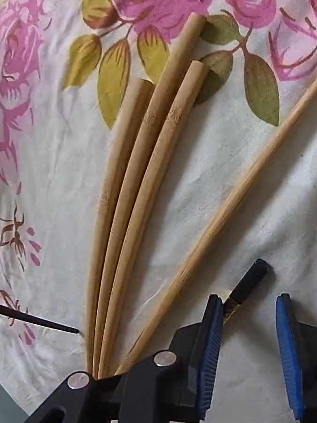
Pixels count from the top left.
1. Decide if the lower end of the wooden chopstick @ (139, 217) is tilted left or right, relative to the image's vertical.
Left
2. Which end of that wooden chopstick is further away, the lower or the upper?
The lower end
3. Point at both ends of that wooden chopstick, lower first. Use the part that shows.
(101, 378) and (201, 62)
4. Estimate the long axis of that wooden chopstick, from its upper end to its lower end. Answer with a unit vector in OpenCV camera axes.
x=-0.31, y=0.88, z=0.35
